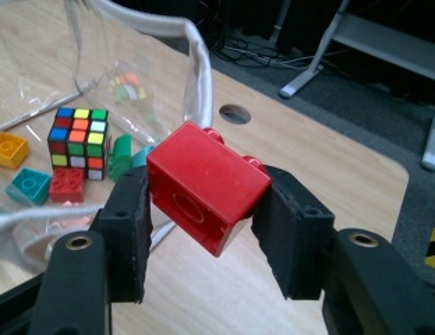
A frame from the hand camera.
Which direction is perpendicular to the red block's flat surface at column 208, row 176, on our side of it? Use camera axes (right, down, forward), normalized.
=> [0.10, -0.49, -0.87]
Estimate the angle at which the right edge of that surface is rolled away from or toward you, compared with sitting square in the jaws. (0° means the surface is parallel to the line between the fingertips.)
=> 1° toward
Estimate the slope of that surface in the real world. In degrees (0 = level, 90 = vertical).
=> 15°
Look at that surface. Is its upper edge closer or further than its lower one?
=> further
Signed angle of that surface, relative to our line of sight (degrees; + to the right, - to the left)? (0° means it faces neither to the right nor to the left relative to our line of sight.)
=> 5
